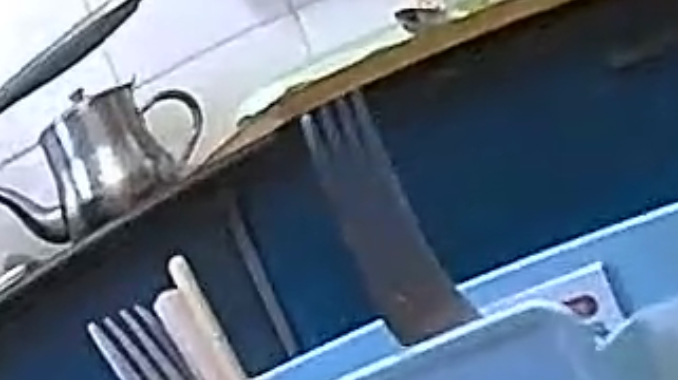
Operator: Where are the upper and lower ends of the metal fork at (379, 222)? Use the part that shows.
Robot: (328, 104) and (432, 340)
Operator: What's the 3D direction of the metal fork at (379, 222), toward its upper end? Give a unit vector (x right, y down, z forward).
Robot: (-0.43, -0.90, -0.06)
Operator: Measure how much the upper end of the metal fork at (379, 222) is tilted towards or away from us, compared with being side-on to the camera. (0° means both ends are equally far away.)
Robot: towards us by 6 degrees
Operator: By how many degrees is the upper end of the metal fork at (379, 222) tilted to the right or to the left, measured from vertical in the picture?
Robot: to the left by 24 degrees
